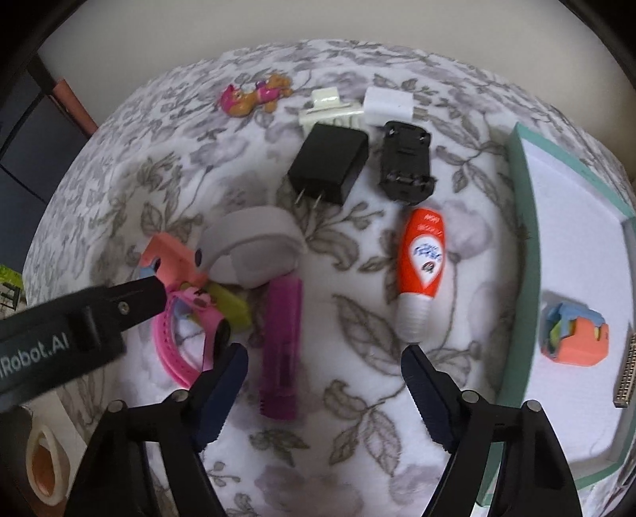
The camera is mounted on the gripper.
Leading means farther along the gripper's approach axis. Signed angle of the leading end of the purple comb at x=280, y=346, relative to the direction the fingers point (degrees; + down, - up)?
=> -57
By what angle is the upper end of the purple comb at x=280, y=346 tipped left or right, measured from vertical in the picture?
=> 3° right
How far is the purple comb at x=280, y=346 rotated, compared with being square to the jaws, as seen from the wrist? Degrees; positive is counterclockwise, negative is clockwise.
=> -2
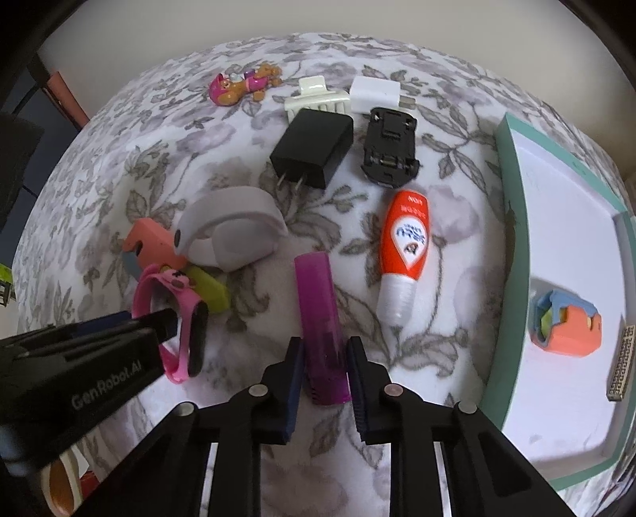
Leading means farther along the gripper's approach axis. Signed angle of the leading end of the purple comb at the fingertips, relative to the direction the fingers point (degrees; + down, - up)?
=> -59
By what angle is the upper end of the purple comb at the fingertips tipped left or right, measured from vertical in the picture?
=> 8° left
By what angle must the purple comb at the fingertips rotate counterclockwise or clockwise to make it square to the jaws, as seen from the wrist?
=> turn it 9° clockwise
